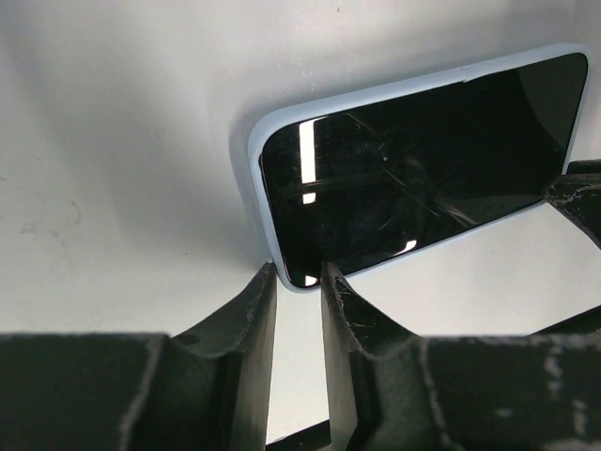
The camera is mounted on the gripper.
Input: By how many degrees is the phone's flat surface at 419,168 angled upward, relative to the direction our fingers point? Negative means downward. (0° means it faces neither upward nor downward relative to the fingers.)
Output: 21
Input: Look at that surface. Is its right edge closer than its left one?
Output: no
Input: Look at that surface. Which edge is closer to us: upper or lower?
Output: upper
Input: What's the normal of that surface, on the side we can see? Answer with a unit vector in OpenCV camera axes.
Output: (0.35, 0.47, -0.81)
